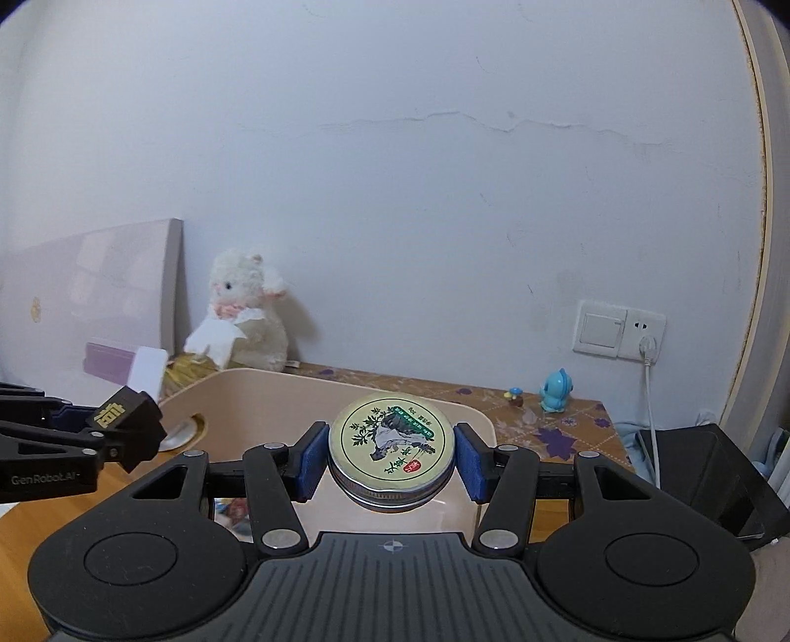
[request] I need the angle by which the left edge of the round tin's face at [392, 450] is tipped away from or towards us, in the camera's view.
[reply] Away by 1 degree.
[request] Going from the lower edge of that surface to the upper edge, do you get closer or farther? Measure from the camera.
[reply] Farther.
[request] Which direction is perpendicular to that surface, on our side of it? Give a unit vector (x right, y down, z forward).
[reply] [0.00, -0.81, -0.59]
